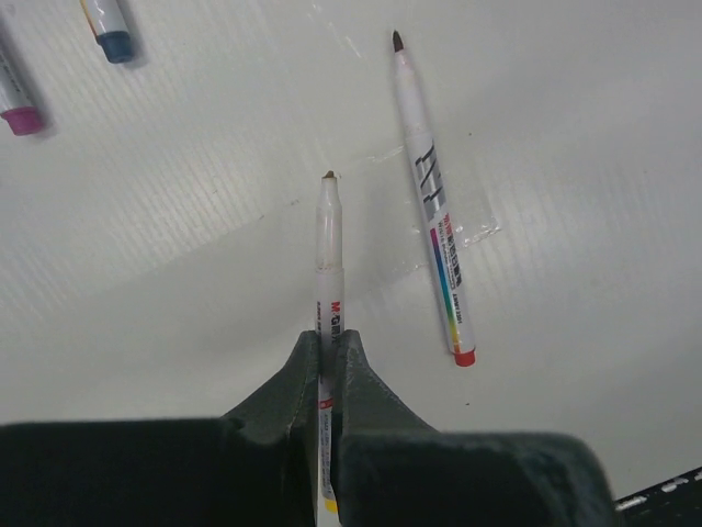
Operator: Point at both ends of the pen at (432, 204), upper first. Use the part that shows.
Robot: (395, 31) and (466, 366)
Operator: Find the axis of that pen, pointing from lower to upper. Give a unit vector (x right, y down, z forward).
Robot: (-0.26, -0.93, -0.26)
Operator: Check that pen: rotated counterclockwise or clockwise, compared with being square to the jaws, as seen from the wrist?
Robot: counterclockwise
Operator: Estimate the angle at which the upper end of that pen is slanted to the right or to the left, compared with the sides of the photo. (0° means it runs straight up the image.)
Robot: 12° to the left
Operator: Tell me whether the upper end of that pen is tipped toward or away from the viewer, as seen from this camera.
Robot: toward the viewer
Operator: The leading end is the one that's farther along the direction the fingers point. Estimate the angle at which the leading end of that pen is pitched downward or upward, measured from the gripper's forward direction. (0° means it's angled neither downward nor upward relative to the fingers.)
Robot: 58° upward
